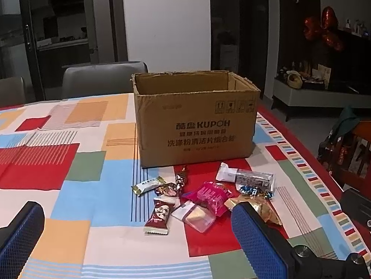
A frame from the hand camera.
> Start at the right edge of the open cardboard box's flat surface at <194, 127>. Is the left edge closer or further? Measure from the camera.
Closer
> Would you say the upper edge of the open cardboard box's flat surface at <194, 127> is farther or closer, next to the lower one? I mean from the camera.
Closer
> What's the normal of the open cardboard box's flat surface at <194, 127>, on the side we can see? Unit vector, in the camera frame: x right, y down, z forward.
x=0.21, y=0.52, z=-0.82
